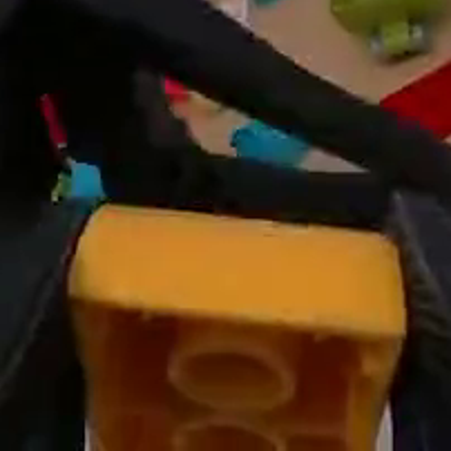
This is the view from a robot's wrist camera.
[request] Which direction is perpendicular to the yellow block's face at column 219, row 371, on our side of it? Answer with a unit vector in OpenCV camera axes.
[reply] x=-0.07, y=0.77, z=-0.64
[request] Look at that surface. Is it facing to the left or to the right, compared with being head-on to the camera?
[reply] Left
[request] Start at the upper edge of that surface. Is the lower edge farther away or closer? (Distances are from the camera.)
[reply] Farther away
